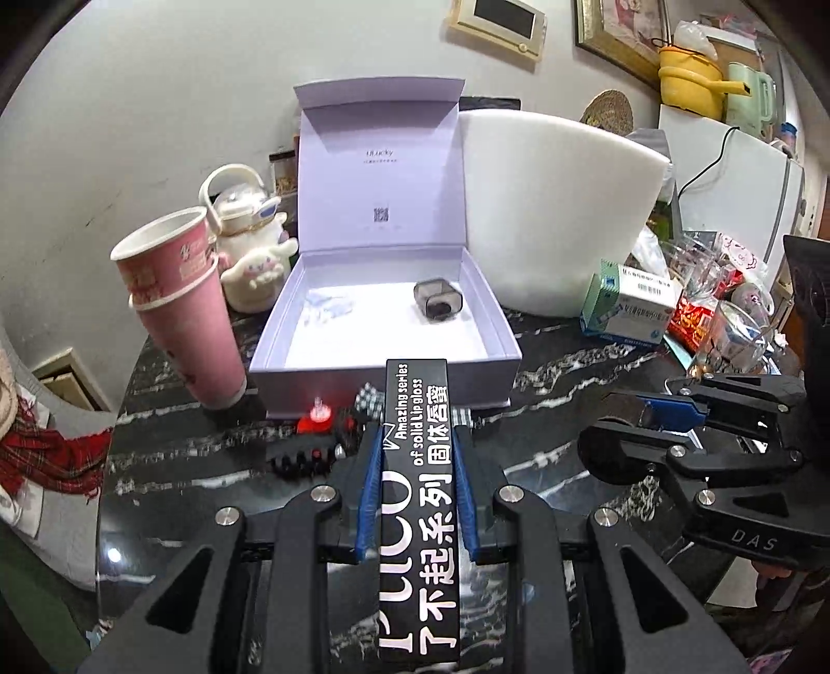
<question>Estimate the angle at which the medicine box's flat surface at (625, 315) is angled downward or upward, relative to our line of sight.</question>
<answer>35° down</answer>
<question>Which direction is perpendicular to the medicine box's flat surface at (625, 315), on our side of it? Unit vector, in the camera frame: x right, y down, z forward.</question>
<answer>(-0.24, 0.60, -0.76)</answer>
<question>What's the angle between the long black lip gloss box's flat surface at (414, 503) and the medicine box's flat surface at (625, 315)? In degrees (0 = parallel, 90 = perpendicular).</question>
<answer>80°</answer>
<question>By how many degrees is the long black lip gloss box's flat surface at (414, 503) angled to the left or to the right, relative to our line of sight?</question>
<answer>1° left</answer>
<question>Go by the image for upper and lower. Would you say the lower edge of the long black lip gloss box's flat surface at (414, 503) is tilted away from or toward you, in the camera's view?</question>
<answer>toward</answer>
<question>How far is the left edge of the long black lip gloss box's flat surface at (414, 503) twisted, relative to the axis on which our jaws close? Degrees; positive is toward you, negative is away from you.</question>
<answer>-1</answer>
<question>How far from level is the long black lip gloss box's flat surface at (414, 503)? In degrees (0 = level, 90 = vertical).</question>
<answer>10°</answer>
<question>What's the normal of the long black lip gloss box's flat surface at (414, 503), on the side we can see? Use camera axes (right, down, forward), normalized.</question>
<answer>(-0.01, -0.66, -0.75)</answer>
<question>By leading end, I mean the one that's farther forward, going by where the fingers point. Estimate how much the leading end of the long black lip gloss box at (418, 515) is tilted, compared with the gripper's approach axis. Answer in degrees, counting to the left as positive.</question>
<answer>3</answer>
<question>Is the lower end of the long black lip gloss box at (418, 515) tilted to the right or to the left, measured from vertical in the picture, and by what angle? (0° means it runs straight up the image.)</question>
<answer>3° right</answer>
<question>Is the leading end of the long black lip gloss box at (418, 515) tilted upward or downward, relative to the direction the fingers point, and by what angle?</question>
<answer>36° up</answer>
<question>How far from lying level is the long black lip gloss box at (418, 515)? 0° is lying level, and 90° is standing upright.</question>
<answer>10°</answer>
